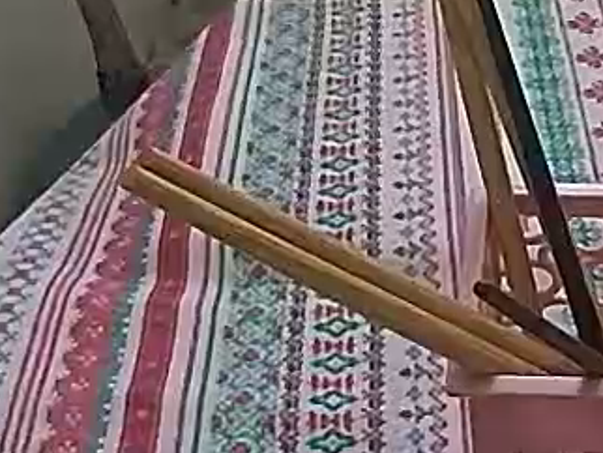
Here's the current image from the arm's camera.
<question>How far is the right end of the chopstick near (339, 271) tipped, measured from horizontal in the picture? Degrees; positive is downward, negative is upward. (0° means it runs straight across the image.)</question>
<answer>27</answer>
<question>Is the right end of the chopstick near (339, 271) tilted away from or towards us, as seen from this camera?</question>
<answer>away from us</answer>
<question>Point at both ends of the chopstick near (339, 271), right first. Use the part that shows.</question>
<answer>(549, 376) and (131, 162)</answer>
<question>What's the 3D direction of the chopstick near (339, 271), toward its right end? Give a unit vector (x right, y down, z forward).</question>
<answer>(0.64, 0.34, 0.69)</answer>
